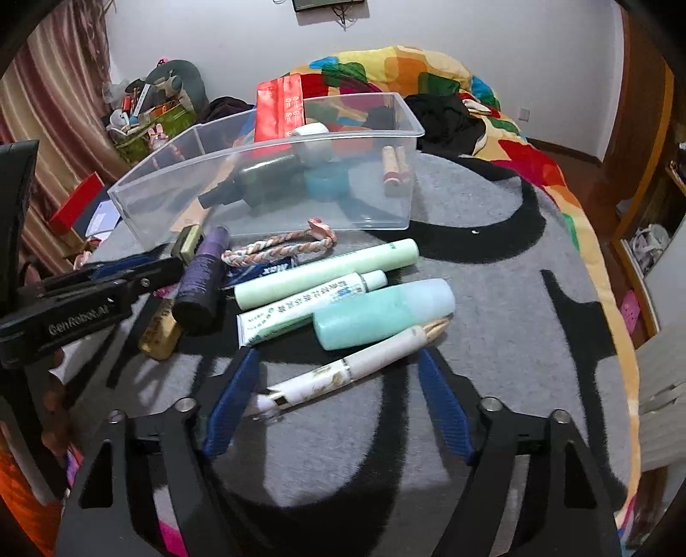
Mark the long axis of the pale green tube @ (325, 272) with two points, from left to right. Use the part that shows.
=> (235, 298) and (417, 246)
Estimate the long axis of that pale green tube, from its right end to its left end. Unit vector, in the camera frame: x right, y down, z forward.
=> (-0.96, 0.28, -0.07)
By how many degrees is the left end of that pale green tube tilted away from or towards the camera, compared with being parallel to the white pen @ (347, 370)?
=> 9 deg away from the camera
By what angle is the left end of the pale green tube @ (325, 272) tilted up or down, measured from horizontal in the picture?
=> 16 deg down
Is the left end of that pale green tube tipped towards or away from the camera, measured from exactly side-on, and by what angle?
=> 1 deg towards the camera
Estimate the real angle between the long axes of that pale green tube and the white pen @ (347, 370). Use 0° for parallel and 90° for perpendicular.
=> 10 deg
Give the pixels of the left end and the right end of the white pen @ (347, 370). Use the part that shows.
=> (241, 411) and (448, 320)
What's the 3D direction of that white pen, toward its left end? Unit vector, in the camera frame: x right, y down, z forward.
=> (-0.91, 0.36, -0.21)
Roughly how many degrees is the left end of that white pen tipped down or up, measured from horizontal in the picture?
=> 24 deg down
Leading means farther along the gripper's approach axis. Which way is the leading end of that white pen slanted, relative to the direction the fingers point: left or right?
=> right
